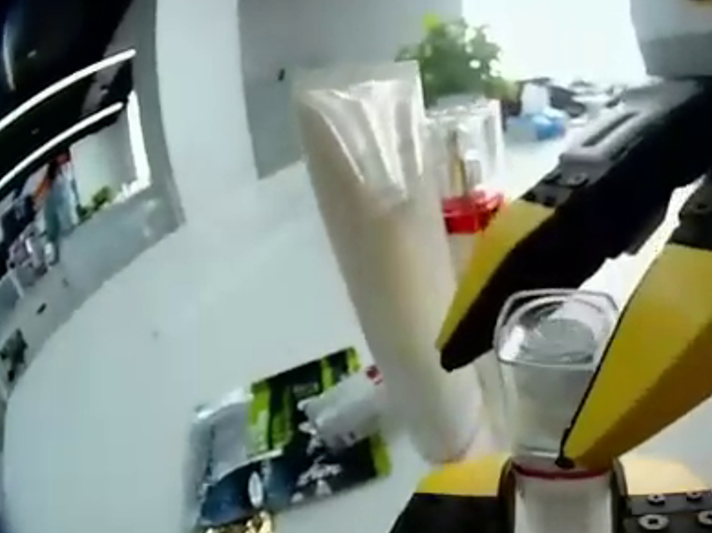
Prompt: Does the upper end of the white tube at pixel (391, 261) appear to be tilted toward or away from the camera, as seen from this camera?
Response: toward

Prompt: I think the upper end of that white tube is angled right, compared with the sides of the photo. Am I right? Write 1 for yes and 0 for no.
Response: 0

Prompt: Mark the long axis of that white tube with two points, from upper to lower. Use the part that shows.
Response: (360, 59) and (450, 459)

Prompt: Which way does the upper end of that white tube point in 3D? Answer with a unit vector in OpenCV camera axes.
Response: (-0.26, -0.90, -0.34)

